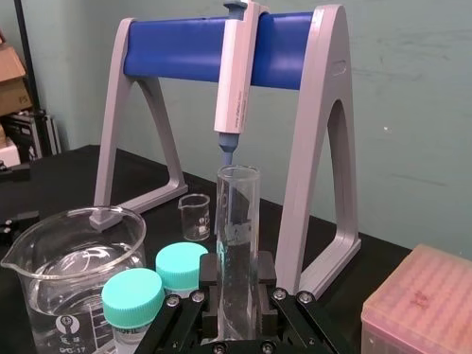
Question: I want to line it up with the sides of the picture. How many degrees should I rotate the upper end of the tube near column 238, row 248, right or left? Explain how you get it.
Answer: Ends: upper column 238, row 166; lower column 237, row 340
Result: turn it 1° left

